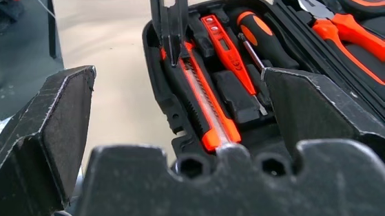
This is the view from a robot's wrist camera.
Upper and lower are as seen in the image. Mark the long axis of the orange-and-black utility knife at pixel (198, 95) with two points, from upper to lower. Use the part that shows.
(173, 45) and (225, 148)
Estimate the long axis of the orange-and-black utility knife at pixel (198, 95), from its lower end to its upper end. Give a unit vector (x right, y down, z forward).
x=-0.37, y=-0.80, z=0.46
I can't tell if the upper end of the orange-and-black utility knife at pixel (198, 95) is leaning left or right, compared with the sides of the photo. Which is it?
Left
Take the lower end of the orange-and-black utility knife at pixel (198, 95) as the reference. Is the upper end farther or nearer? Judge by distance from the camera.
Farther
